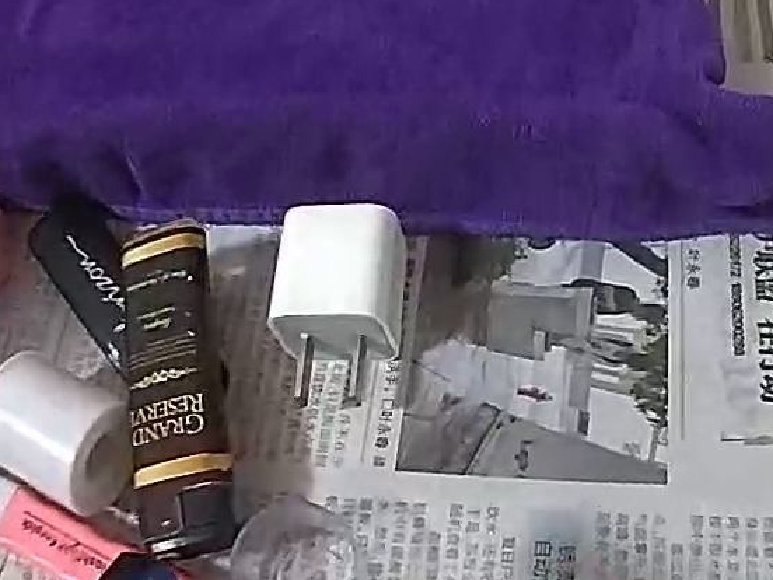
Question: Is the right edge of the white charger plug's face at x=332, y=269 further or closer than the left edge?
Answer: Closer

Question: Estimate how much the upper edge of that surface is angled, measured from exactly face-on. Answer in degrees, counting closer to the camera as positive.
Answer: -27

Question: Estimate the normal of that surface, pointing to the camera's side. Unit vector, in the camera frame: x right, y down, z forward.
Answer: (-0.24, -0.41, -0.88)

